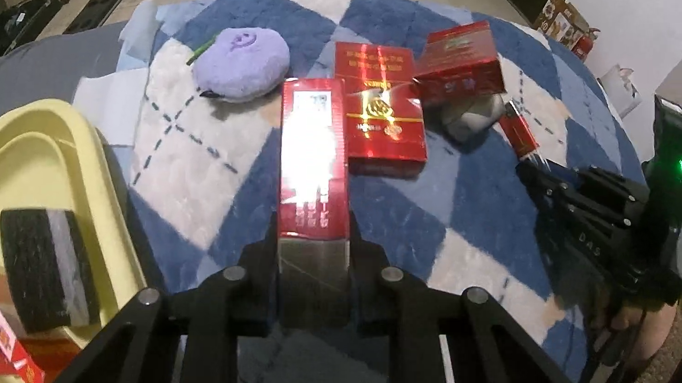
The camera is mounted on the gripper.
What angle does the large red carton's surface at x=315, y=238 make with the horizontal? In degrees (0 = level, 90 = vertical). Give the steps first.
Normal (right, down, forward): [0.02, -0.22, -0.98]
Up: [0.17, -0.29, -0.94]
Result: 10 deg
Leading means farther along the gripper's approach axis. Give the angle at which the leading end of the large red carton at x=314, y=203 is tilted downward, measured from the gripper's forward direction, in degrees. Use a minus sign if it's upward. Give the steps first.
Ends: upper x=312, y=78; lower x=314, y=327
Axis, lower to upper (right, down, forward): [-0.04, -0.98, 0.19]
Fingers: [-0.12, -0.40, 0.91]
Result: -55
